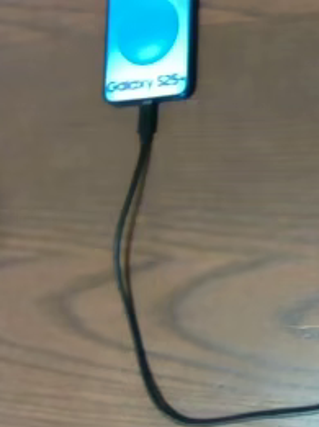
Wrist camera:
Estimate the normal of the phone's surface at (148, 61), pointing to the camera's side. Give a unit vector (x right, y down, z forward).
x=-0.57, y=-0.19, z=-0.80
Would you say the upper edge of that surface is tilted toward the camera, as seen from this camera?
no
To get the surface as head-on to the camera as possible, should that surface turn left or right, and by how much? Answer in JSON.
{"turn": "right", "degrees": 38}
